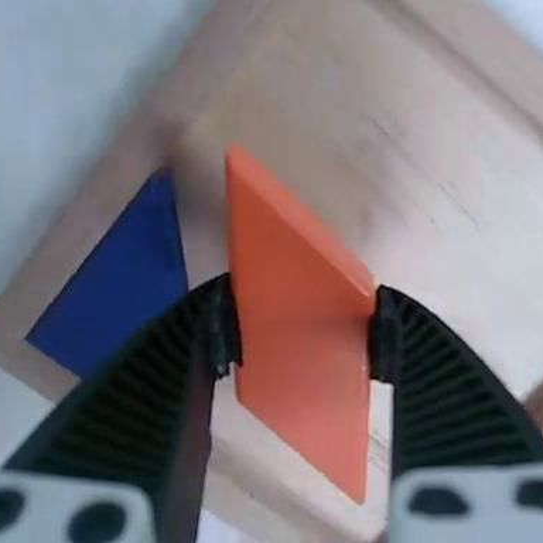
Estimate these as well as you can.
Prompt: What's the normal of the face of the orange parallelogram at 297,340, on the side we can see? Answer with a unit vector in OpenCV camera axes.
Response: [-0.21, 0.53, -0.82]

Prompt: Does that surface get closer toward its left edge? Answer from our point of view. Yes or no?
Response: no

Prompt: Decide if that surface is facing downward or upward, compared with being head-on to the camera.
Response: down

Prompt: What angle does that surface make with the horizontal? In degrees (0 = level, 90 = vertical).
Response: 13 degrees

